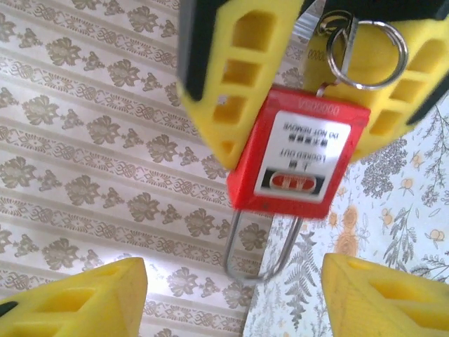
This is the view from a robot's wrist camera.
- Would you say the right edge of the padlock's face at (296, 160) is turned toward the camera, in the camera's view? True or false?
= false
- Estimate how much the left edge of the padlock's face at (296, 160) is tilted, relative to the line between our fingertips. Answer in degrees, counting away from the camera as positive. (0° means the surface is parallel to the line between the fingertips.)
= -6
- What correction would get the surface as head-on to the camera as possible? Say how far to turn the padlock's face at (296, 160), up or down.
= turn it 25° up
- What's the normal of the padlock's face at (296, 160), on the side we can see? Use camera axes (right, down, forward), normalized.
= [0.10, 0.43, -0.90]
